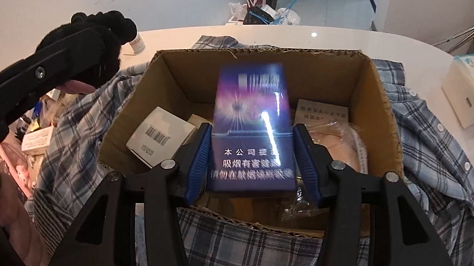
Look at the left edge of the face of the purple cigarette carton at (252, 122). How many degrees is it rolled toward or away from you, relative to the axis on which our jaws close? 4 deg away
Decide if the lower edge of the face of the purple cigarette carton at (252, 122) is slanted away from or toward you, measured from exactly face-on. Toward
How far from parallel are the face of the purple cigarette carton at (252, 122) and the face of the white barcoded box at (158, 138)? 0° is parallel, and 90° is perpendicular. 7 deg
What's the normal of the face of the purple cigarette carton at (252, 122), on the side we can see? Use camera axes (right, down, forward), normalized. (-0.13, -0.36, -0.92)
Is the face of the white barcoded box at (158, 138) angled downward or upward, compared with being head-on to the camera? Up
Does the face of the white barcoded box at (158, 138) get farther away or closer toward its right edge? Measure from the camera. Closer
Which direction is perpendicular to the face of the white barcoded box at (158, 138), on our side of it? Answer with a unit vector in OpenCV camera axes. (-0.17, -0.47, -0.87)
